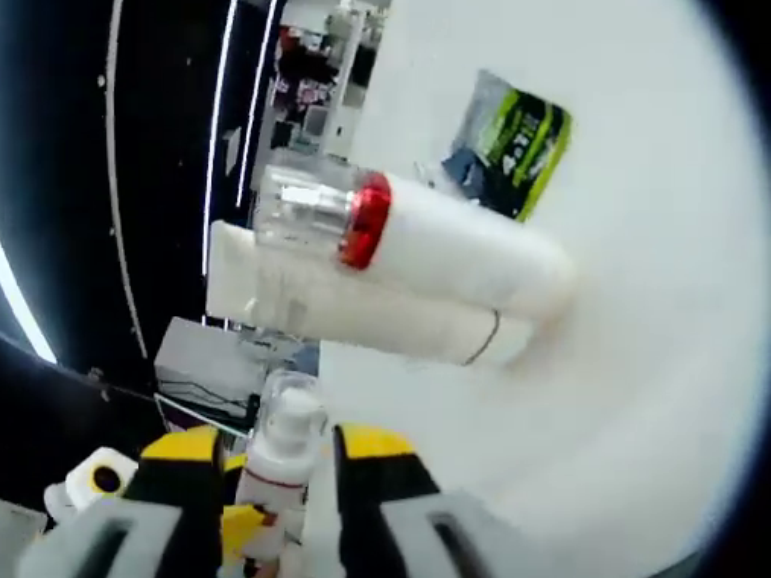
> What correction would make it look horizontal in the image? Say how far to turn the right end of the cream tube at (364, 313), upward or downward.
turn it 14° up
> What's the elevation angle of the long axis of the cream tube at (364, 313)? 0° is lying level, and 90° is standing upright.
86°
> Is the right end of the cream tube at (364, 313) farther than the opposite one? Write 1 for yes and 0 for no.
1
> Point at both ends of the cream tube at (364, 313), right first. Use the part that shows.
(526, 352) and (199, 272)
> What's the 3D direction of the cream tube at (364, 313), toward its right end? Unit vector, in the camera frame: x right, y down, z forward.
x=0.93, y=0.24, z=0.28
